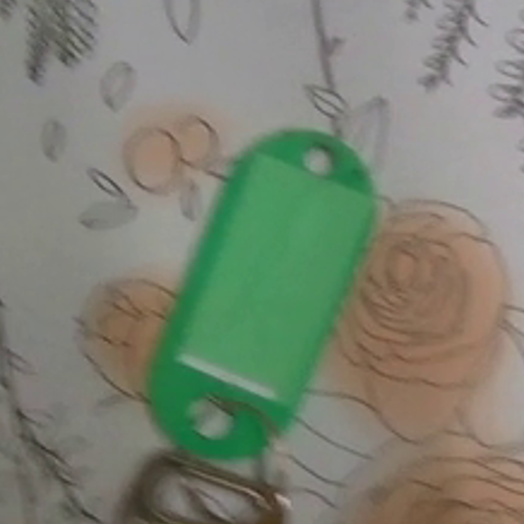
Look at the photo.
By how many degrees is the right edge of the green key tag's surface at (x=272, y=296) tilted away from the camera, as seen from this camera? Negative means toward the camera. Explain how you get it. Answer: Normal (right, down, forward): [-0.15, -0.10, -0.98]
Result: -8
